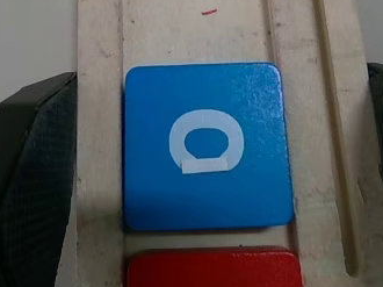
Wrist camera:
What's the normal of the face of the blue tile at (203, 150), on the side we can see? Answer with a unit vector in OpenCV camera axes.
[-0.03, -0.09, -1.00]
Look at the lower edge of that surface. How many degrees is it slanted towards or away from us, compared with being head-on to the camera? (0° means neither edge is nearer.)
towards by 4 degrees
